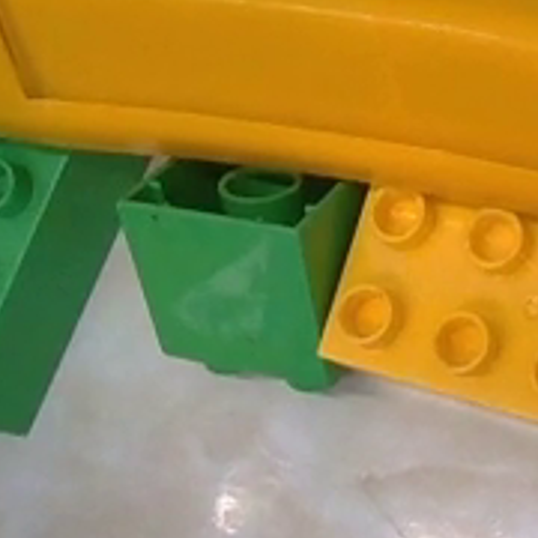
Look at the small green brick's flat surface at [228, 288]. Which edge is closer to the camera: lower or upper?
Upper.

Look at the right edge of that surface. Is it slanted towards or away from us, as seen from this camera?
Towards.

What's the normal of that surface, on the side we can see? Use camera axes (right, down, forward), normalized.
(-0.50, 0.49, -0.71)

